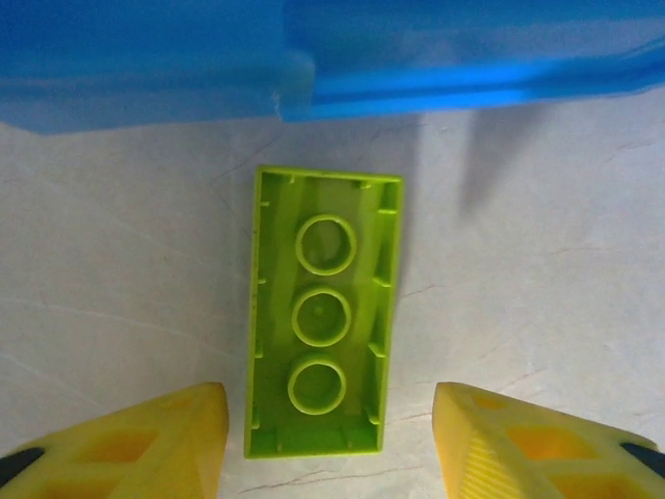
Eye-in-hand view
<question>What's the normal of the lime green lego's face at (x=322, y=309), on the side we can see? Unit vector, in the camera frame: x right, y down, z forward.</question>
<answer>(0.21, 0.12, -0.97)</answer>
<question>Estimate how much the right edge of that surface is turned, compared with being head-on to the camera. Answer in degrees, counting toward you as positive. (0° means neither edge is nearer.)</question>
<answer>-11</answer>
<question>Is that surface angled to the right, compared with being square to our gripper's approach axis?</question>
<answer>yes</answer>
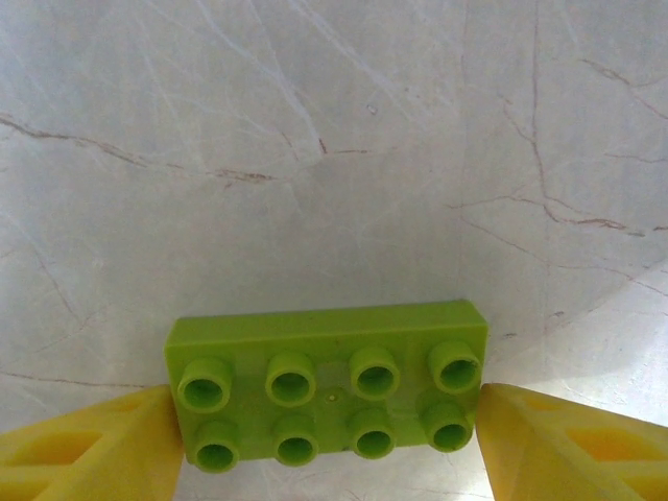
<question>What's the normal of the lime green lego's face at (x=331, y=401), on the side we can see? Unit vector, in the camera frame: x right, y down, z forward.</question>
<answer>(0.10, 0.36, -0.93)</answer>
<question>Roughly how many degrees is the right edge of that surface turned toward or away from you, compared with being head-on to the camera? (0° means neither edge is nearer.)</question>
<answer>7 degrees away</answer>
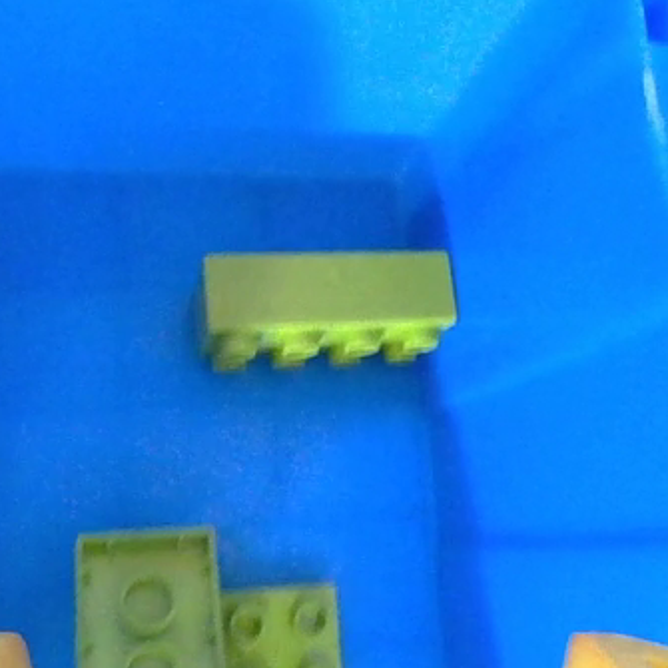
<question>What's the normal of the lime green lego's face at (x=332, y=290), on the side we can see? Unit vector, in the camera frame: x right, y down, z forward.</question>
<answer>(0.24, -0.30, -0.92)</answer>
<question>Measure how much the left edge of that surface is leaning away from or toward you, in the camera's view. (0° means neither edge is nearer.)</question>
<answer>15 degrees toward</answer>
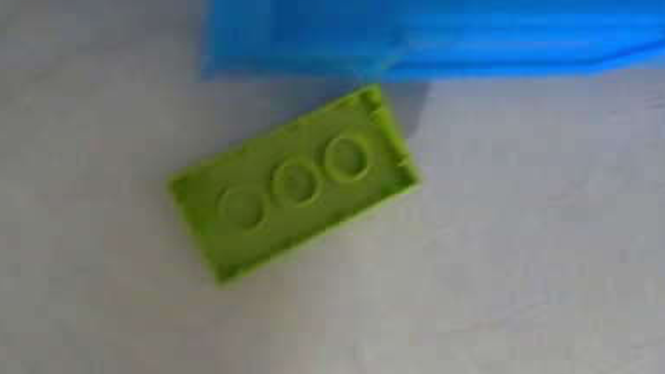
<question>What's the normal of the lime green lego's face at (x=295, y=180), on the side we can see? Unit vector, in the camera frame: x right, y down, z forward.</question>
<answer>(0.21, -0.05, -0.98)</answer>
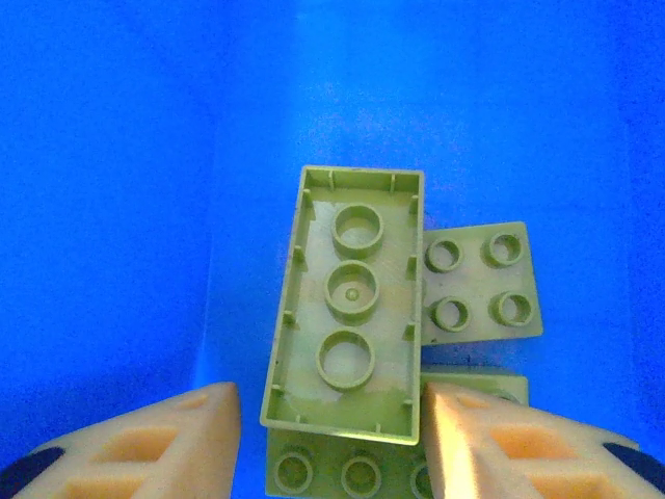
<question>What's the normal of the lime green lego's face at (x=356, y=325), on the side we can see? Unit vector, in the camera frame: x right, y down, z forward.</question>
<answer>(-0.08, -0.37, -0.92)</answer>
